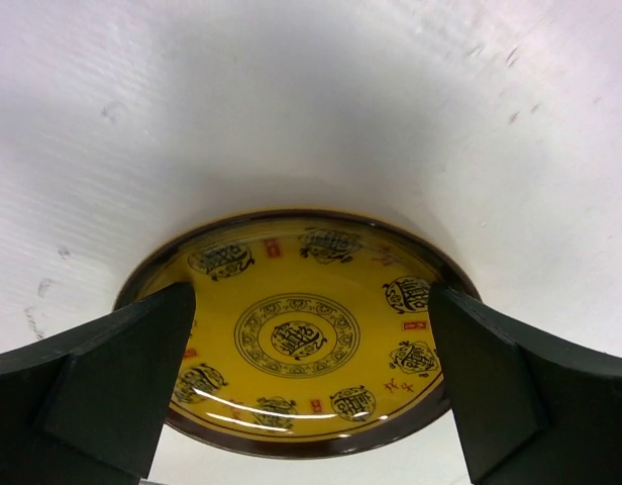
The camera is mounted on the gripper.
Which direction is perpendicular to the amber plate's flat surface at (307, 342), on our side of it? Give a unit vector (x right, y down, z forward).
(-0.02, 0.55, -0.84)
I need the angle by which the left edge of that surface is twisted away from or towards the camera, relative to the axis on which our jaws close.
Towards by 1 degree.
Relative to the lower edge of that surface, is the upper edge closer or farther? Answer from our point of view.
Closer.
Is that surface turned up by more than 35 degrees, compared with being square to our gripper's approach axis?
No.
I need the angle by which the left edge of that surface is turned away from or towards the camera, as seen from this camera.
Away by 2 degrees.
